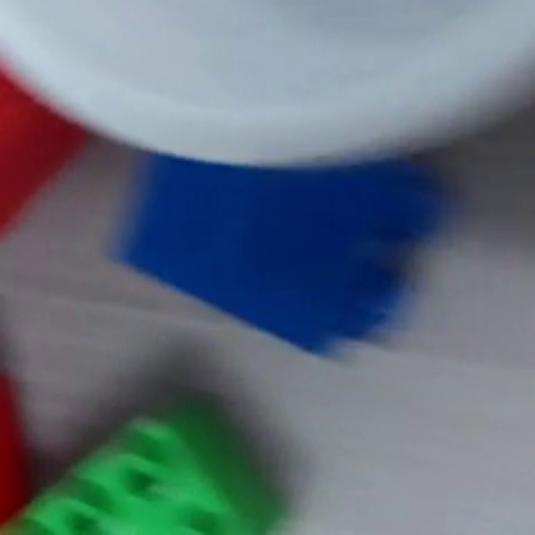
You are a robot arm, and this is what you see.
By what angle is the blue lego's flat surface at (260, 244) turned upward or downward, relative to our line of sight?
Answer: Downward by 6°
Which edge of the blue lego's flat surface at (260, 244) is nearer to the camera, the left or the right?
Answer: The right edge
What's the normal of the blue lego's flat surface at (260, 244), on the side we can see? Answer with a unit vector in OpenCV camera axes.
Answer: x=-0.32, y=0.13, z=-0.94
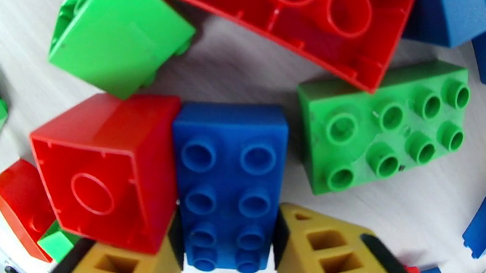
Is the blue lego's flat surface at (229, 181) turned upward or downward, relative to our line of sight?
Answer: Downward
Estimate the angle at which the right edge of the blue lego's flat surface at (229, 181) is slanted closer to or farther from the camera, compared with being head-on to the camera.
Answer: Closer to the camera by 6°
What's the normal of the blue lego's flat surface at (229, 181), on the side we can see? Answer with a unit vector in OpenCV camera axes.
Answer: x=-0.04, y=0.41, z=-0.91
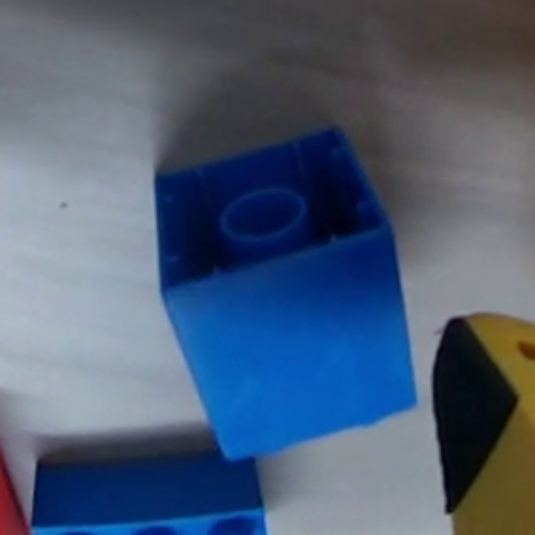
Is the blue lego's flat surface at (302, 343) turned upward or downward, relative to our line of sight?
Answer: Downward
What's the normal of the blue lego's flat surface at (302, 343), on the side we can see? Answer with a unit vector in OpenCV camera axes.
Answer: x=0.18, y=0.56, z=-0.81
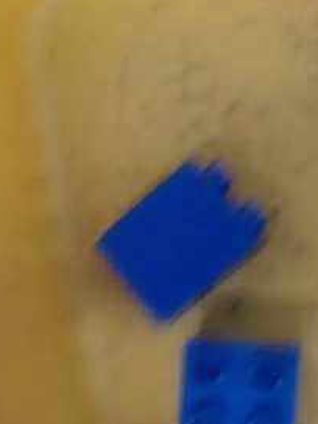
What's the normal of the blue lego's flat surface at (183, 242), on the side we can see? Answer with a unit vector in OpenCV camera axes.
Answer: x=-0.17, y=-0.18, z=-0.97
